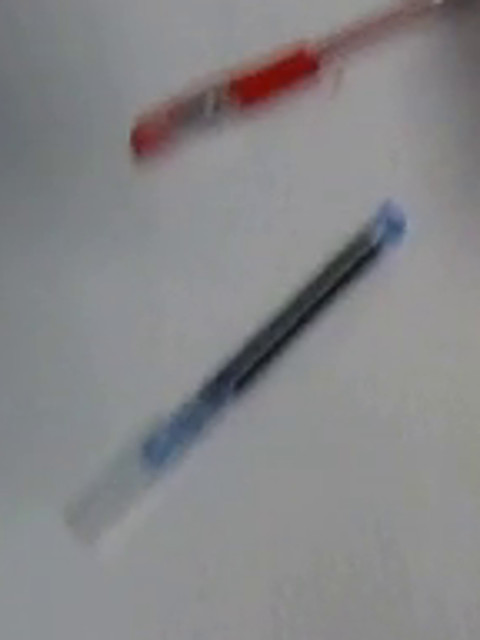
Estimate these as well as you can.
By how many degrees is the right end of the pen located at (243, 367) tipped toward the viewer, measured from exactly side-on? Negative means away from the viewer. 1
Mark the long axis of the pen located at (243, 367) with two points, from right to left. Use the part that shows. (403, 212) and (73, 533)
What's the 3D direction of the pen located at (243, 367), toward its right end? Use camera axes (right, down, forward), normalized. [0.69, -0.72, 0.01]
